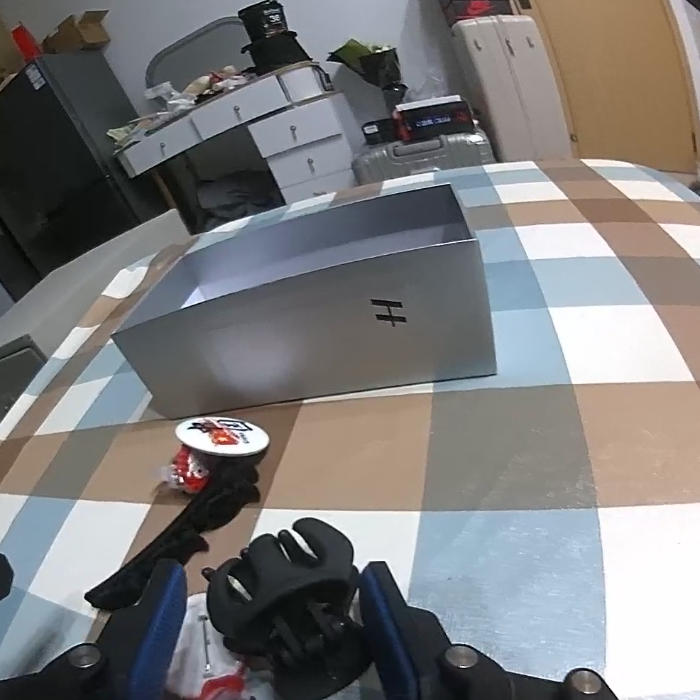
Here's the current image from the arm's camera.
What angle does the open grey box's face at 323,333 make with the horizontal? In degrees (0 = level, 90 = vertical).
90 deg.
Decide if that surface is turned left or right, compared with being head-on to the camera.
Left.
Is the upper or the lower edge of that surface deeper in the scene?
The lower edge.
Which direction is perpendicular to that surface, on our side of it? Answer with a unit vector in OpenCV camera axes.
[-0.12, 0.58, -0.81]
